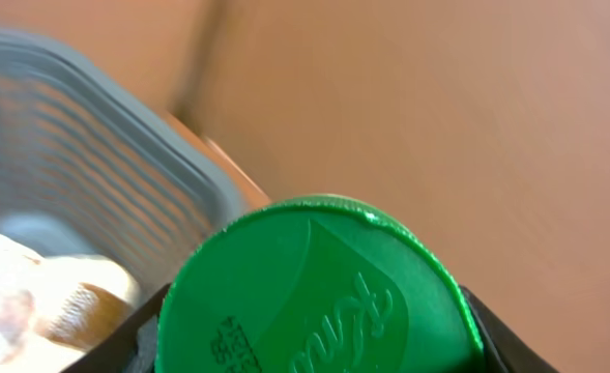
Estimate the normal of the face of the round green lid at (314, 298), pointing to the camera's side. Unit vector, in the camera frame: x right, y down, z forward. (-0.02, -0.15, -0.99)
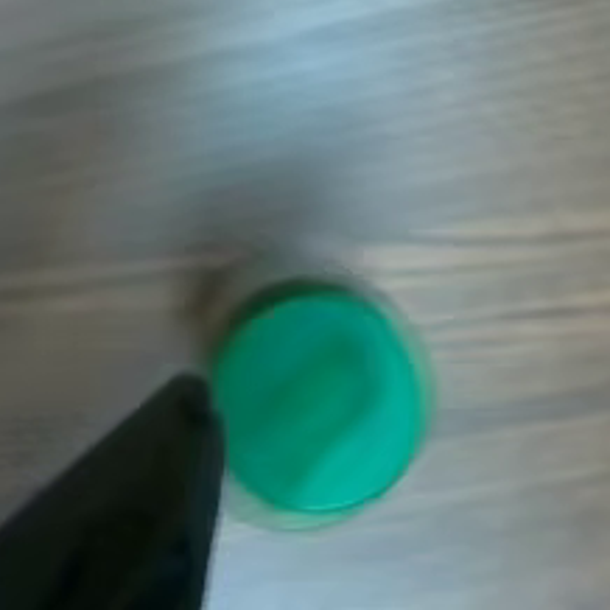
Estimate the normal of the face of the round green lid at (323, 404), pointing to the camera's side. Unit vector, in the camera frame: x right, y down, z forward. (0.14, 0.22, -0.97)
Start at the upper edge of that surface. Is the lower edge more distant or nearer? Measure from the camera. more distant
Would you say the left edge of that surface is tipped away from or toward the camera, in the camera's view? toward the camera
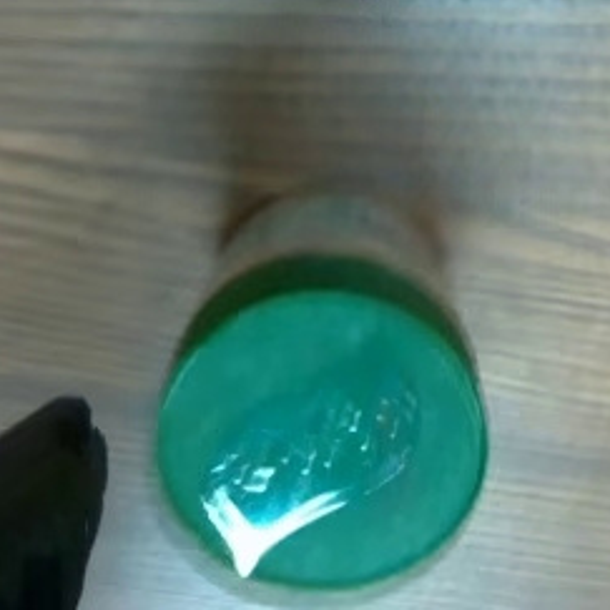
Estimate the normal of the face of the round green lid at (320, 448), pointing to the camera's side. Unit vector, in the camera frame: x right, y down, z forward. (-0.05, 0.37, -0.93)
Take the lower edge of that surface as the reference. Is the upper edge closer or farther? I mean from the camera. closer
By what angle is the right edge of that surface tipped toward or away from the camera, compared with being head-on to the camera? 2 degrees toward the camera
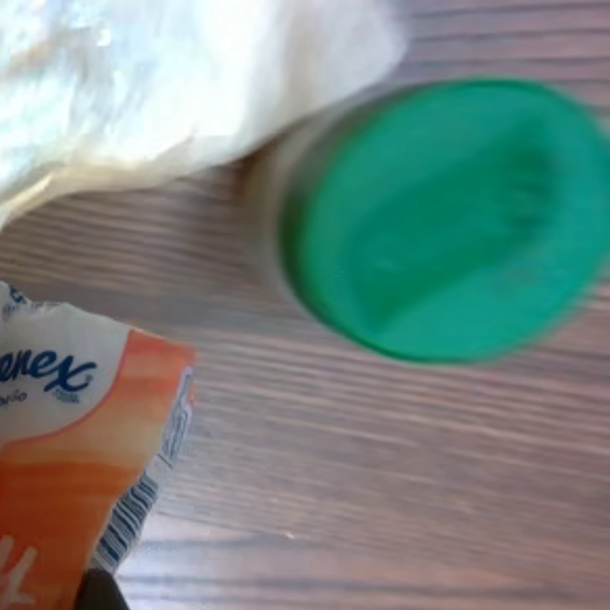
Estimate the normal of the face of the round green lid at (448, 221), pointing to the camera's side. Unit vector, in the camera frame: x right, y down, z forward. (0.26, 0.21, -0.94)
